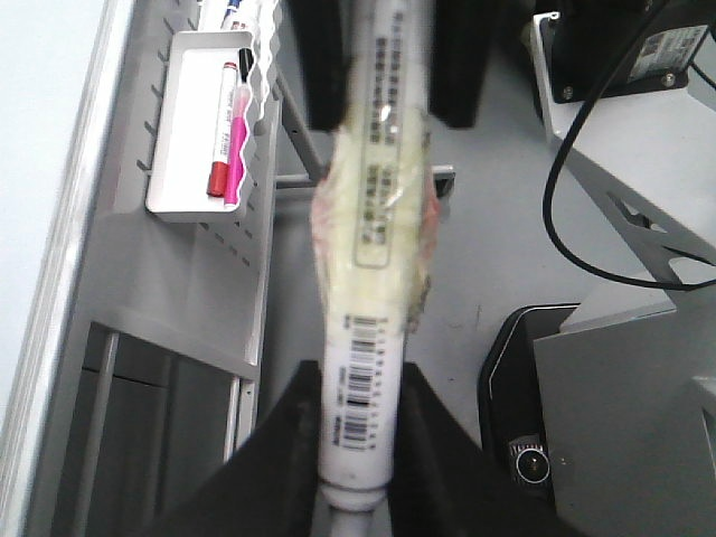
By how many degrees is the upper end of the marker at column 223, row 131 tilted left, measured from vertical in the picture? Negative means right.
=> -6
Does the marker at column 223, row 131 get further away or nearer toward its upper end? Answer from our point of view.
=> Further away
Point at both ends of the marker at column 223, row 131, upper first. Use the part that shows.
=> column 230, row 62 and column 216, row 196
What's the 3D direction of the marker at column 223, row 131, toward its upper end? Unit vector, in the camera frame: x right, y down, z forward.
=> x=0.00, y=-0.94, z=0.34
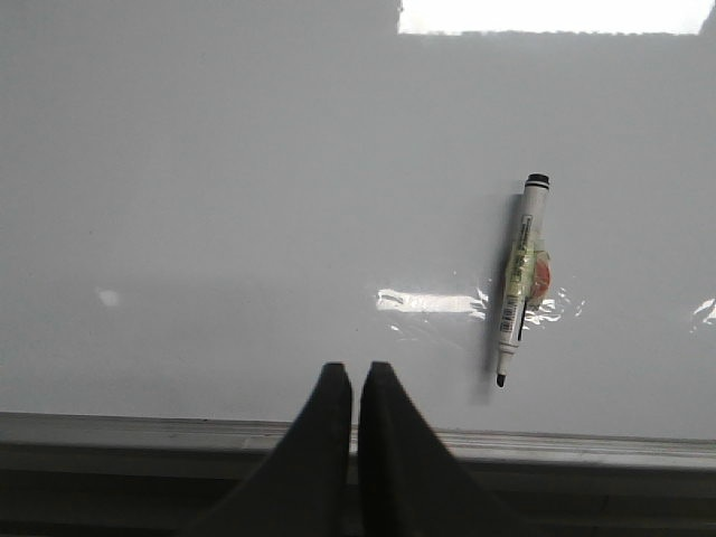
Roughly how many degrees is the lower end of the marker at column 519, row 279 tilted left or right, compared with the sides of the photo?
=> Left by 9 degrees
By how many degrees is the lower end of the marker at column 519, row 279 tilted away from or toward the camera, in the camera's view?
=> Toward by 7 degrees
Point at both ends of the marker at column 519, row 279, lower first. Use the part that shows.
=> column 502, row 386 and column 536, row 173
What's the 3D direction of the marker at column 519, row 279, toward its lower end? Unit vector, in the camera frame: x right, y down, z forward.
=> x=-0.20, y=0.98, z=-0.09
